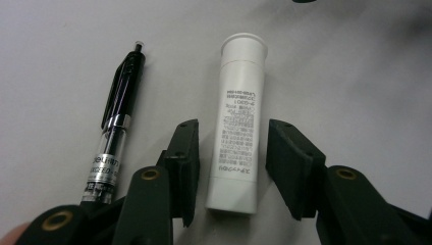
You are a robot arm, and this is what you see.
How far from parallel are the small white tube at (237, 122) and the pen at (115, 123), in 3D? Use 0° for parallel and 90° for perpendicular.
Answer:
9°.
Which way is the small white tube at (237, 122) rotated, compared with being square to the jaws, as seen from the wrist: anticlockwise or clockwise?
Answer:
Clockwise.
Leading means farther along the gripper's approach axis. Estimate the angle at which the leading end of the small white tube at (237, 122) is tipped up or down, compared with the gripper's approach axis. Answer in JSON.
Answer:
{"direction": "up", "degrees": 47}
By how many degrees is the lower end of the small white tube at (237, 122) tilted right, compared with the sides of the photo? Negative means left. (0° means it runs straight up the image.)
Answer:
-6
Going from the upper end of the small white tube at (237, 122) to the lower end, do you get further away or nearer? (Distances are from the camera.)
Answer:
Nearer.
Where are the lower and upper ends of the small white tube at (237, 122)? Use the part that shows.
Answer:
(228, 211) and (247, 33)
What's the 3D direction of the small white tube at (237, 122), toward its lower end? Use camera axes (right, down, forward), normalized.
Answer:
x=-0.14, y=0.89, z=-0.43
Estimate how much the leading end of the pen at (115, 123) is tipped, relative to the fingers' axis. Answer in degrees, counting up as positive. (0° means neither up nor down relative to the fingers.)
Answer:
43
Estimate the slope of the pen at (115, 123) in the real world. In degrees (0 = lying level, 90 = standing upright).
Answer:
0°.
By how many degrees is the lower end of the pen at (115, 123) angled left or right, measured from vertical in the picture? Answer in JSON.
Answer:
{"direction": "left", "degrees": 13}
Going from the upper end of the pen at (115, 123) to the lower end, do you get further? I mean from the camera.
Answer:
No.
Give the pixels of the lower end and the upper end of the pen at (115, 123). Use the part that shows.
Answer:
(95, 212) and (135, 40)
